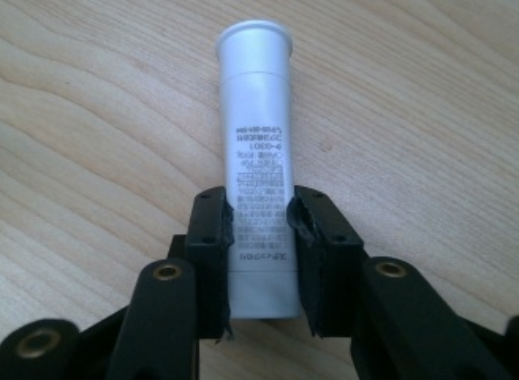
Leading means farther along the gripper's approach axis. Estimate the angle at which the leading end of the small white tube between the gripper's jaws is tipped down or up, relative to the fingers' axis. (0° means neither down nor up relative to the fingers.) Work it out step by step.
Ends: upper (251, 20); lower (264, 318)
Axis, lower to upper (right, down, forward): [-0.04, -0.97, 0.23]
Fingers: [-0.08, -0.31, 0.95]
Result: 59 degrees up

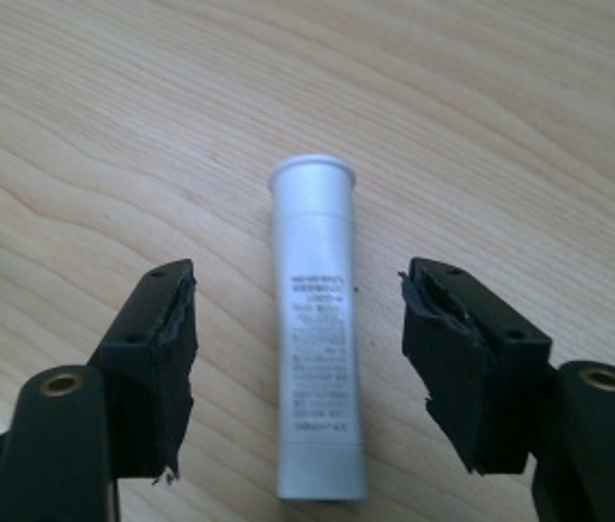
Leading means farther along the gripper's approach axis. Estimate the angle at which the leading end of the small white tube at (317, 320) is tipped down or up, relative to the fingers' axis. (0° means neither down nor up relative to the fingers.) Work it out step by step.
Ends: upper (313, 154); lower (320, 499)
Axis, lower to upper (right, down, forward): [-0.01, -0.93, 0.38]
Fingers: [-0.10, -0.31, 0.95]
Result: 50 degrees up

